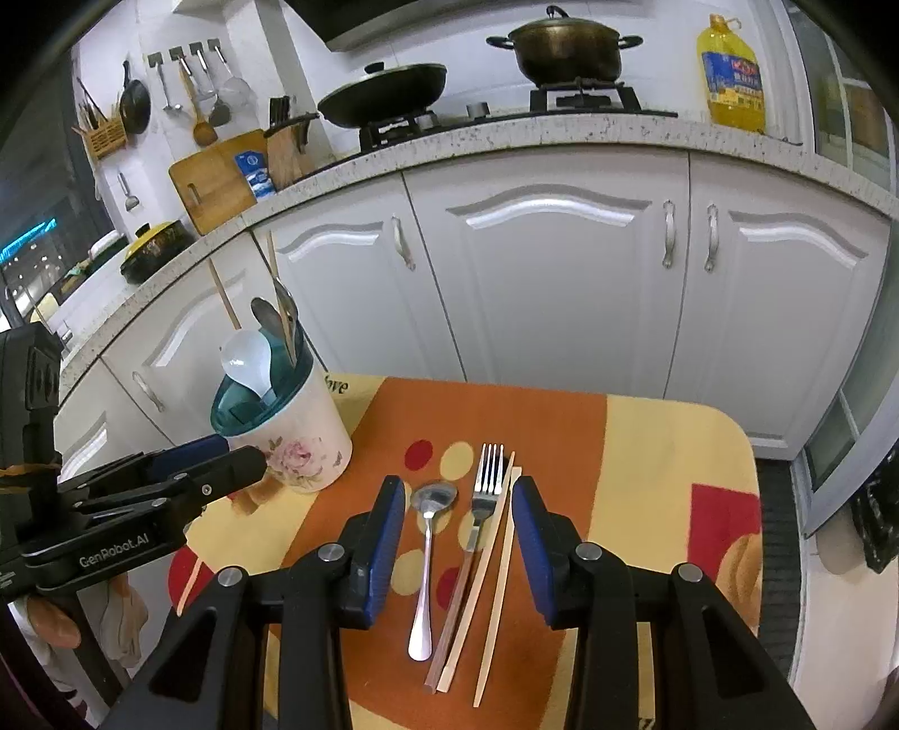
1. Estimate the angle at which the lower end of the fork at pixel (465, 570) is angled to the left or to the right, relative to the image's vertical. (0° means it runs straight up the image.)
16 degrees left.
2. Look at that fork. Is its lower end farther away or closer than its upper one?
Closer.
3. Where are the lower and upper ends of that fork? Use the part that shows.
(428, 692) and (497, 443)
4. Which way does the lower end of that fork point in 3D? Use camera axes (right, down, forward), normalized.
(-0.27, 0.65, -0.71)
